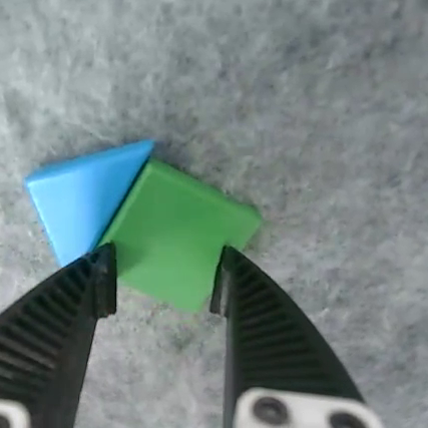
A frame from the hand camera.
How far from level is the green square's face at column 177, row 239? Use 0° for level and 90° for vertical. 2 deg
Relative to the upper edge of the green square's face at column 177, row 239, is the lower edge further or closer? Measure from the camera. further
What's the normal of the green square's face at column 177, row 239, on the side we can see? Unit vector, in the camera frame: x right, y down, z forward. [0.13, 0.47, -0.87]
